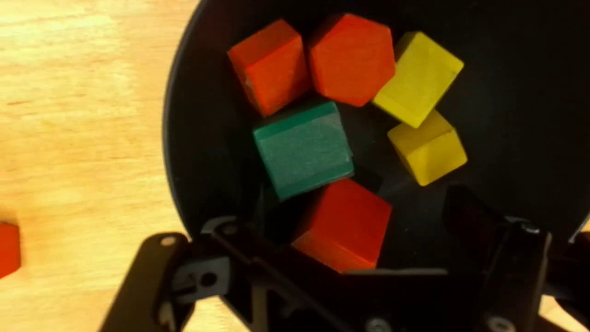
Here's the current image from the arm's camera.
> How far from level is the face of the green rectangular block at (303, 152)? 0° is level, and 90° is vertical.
5 degrees
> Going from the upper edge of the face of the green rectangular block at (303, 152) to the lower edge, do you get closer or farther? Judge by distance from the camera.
farther
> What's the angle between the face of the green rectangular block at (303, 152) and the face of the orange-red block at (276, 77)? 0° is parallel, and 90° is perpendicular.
28 degrees
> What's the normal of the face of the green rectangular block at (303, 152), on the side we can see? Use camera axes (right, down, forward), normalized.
(0.13, 0.35, -0.93)
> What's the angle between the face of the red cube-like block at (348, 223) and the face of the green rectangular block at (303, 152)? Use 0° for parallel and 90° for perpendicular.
50 degrees
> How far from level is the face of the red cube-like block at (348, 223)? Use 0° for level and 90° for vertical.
51 degrees
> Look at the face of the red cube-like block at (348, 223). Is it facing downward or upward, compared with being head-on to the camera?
up
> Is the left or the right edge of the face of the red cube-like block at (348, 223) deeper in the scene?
right
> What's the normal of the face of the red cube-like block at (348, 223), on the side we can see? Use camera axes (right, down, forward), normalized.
(0.37, -0.46, -0.81)
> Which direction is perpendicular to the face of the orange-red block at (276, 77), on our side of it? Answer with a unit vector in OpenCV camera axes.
(0.46, 0.59, -0.66)
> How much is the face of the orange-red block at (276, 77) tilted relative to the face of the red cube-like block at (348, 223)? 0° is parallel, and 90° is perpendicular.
65 degrees
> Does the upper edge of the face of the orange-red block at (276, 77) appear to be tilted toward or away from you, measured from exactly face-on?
toward
